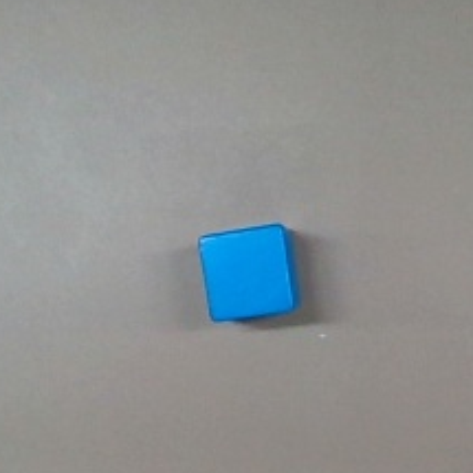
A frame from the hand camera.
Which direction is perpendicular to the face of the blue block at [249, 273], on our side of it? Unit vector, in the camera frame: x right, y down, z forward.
[-0.16, 0.02, -0.99]
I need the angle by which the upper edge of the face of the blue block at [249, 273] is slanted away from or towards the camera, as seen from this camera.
4° towards the camera.
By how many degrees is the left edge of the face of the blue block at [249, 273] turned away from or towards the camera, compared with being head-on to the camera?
8° away from the camera.
